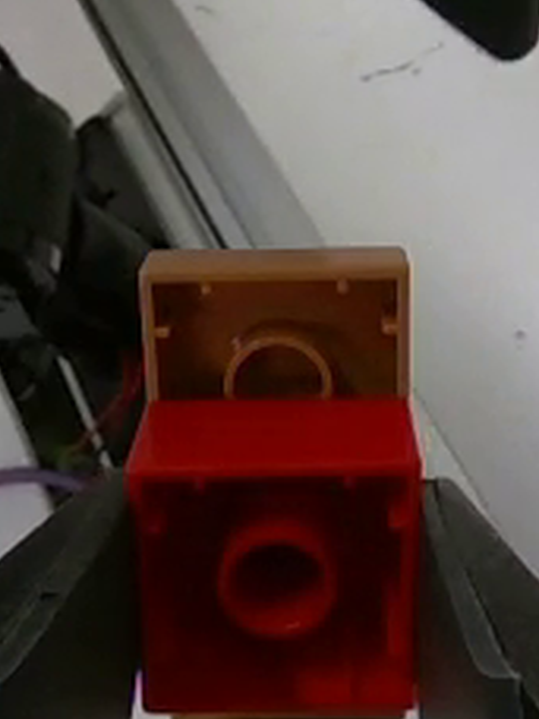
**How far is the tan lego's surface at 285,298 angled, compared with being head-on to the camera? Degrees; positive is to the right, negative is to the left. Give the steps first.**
Normal (right, down, forward): (-0.09, 0.36, -0.93)
Result: -5

